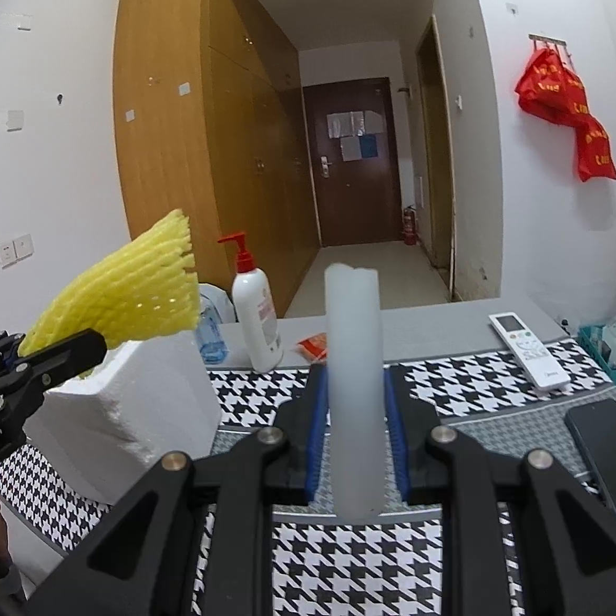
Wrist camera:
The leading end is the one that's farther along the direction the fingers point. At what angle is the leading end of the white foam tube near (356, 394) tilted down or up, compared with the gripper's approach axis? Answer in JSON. {"direction": "up", "degrees": 59}
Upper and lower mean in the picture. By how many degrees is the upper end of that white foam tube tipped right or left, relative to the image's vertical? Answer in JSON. {"direction": "left", "degrees": 1}
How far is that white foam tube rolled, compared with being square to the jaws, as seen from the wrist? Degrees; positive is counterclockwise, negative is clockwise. 2
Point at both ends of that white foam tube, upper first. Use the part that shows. (353, 263) and (359, 523)
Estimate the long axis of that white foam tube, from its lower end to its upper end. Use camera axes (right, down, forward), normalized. [0.02, -0.97, 0.22]
